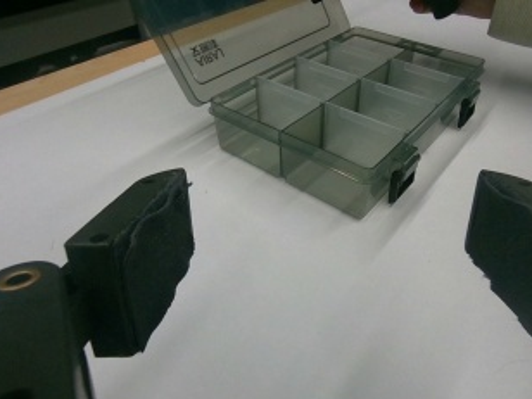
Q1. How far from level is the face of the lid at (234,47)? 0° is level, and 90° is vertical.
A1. 51 degrees

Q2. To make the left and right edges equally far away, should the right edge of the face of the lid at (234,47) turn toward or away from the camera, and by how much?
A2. turn it toward the camera by 26 degrees

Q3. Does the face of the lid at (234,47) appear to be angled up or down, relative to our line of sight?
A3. up

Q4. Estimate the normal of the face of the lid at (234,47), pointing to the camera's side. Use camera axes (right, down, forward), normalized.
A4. (0.47, -0.08, -0.88)

